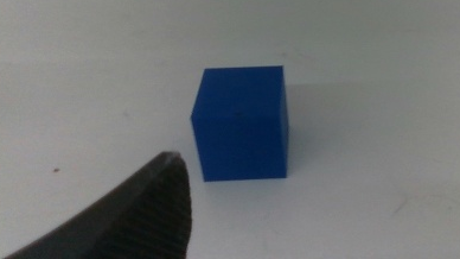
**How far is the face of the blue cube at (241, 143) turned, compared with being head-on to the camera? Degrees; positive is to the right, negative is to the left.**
-6

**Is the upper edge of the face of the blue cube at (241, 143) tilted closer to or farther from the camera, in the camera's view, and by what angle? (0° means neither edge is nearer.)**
44 deg closer

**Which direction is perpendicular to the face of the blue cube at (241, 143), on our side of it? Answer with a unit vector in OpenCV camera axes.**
x=-0.09, y=0.67, z=-0.73

